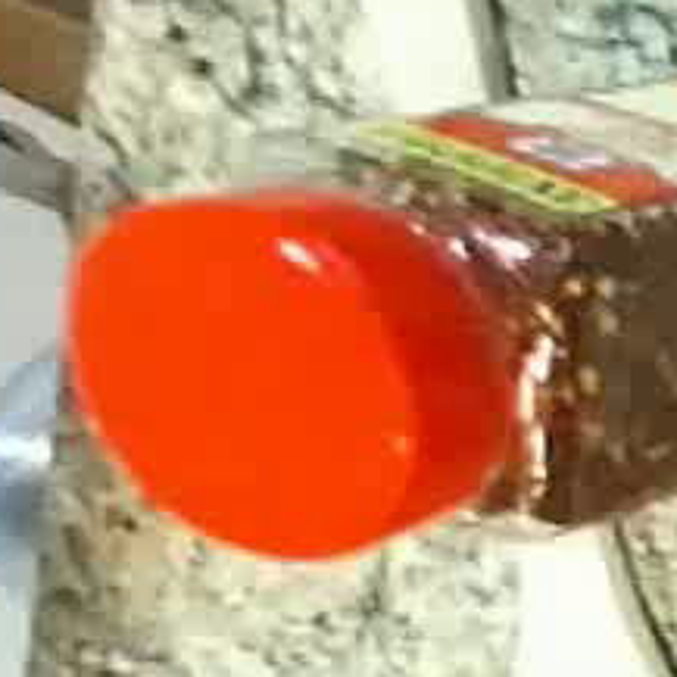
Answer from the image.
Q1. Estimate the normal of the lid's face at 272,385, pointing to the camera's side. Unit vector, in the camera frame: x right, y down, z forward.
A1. [-0.64, 0.24, -0.73]

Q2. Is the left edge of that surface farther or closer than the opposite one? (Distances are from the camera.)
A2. Farther

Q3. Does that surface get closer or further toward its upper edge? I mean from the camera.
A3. Closer

